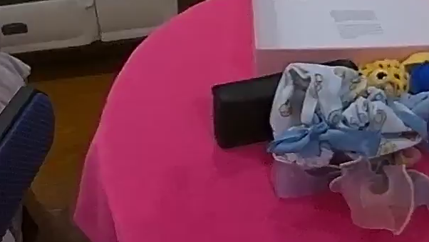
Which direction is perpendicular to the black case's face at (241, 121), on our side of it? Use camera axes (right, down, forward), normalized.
(0.18, 0.55, -0.81)
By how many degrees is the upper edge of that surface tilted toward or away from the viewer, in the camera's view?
Toward the viewer by 34 degrees.
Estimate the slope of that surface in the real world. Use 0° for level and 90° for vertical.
78 degrees.
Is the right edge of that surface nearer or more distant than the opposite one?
More distant.
